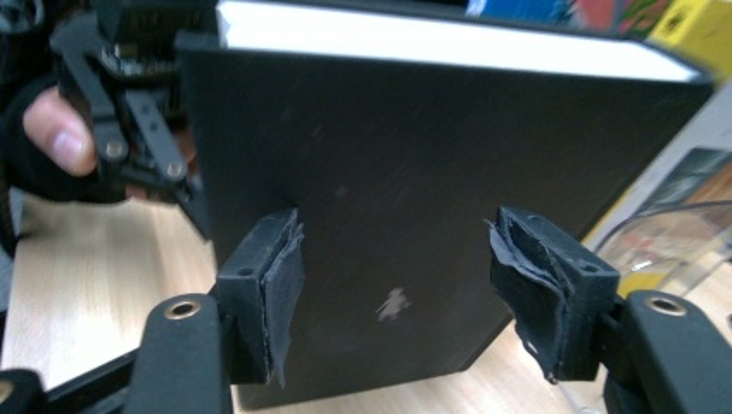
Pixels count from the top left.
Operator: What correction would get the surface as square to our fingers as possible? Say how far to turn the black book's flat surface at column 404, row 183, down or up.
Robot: turn it up by 26 degrees
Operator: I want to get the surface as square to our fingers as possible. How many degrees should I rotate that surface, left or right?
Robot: turn it left by 15 degrees
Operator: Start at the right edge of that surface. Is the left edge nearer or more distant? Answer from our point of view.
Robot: nearer
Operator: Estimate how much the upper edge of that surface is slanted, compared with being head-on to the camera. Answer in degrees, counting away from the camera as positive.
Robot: -42
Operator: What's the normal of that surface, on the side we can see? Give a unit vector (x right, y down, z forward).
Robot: (0.23, 0.67, -0.70)
